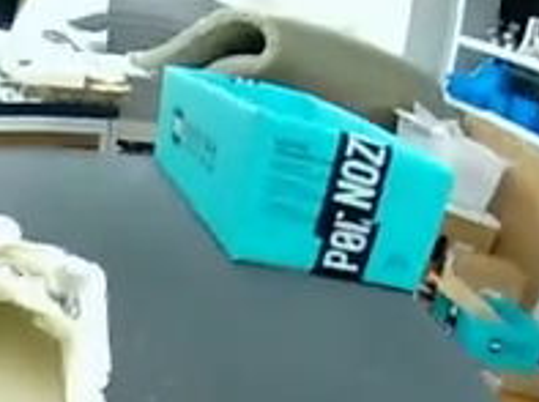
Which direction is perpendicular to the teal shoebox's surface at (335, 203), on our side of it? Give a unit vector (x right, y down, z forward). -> (0.34, 0.34, -0.88)
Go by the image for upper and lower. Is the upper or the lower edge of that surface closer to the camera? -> Upper.
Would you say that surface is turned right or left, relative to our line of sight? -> Right.
